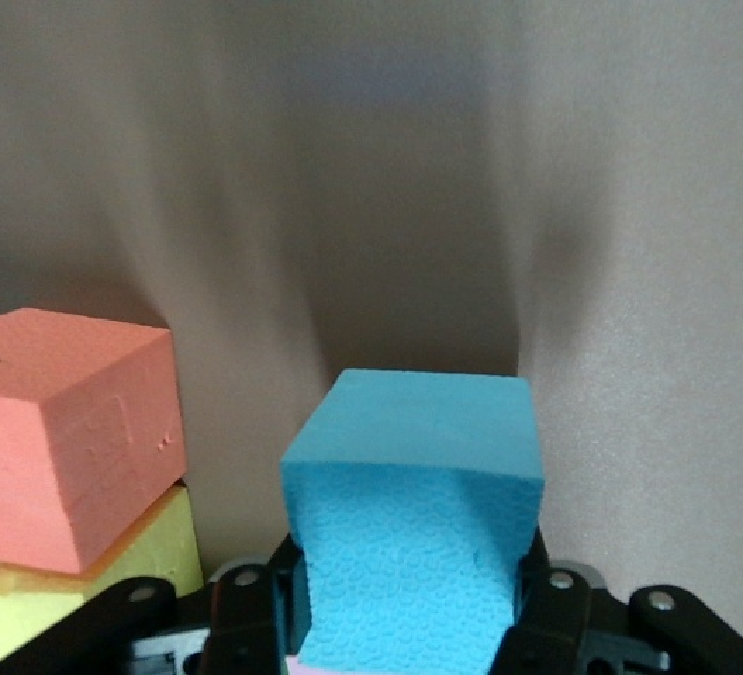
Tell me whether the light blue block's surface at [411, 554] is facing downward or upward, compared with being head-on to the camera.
Down

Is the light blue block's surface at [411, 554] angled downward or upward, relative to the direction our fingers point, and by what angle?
12° down

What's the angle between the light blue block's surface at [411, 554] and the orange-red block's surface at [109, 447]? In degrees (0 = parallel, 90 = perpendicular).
86°

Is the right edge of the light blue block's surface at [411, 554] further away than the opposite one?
No

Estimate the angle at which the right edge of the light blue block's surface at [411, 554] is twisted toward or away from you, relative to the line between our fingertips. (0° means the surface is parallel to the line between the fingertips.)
3° toward

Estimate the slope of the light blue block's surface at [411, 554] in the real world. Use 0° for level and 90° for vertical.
6°

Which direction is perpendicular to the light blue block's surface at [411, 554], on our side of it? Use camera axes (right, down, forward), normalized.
[-0.20, 0.28, -0.94]

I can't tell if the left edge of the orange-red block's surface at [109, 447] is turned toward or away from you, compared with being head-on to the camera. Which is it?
Toward

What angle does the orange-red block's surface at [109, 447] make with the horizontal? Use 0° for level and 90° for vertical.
89°

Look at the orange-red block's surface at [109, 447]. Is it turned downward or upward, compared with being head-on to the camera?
Down

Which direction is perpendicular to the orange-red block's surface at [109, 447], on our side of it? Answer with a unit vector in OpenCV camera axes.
[0.96, 0.11, -0.25]

